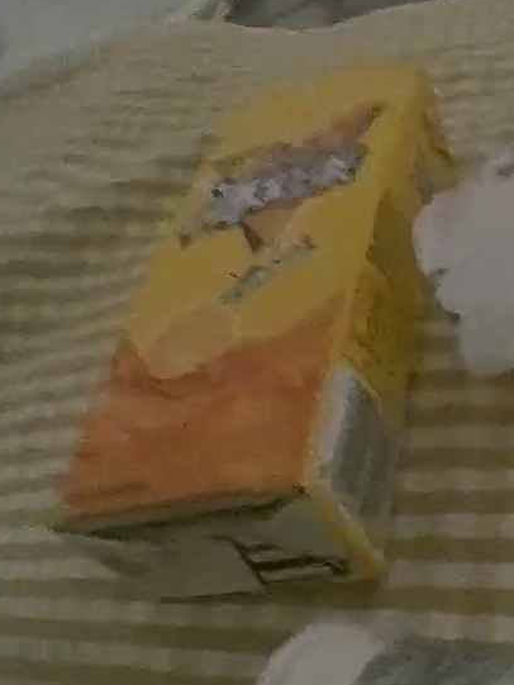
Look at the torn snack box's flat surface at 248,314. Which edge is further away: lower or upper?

Upper

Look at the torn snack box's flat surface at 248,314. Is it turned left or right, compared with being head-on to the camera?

Left

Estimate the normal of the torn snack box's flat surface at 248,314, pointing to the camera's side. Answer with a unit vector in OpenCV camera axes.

[-0.47, -0.63, -0.62]

